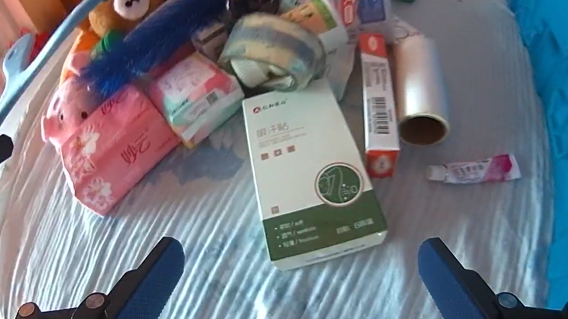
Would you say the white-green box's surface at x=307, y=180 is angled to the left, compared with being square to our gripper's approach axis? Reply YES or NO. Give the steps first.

Normal (right, down, forward): [-0.19, -0.48, -0.86]
Fingers: [0.06, -0.27, 0.96]
Result: YES

